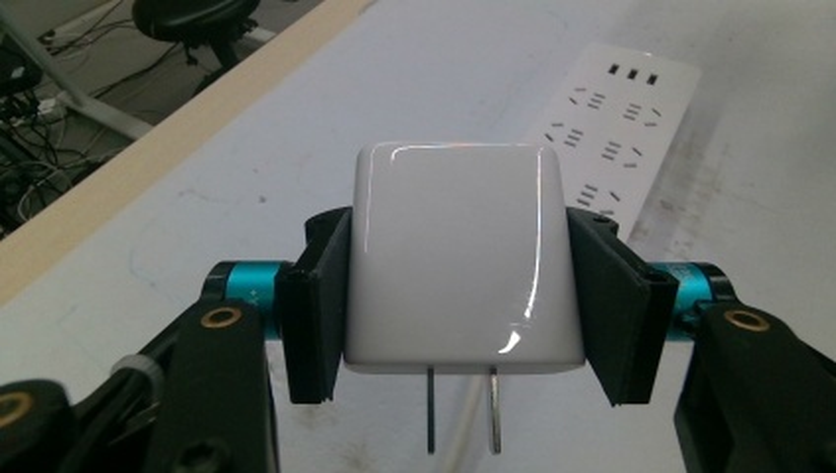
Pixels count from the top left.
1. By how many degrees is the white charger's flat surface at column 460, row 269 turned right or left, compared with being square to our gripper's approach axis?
3° left
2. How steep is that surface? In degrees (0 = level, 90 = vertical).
14°
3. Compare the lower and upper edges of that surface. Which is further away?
upper
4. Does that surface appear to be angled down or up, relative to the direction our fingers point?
up
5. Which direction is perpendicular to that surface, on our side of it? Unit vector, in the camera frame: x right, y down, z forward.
(-0.04, -0.35, -0.94)
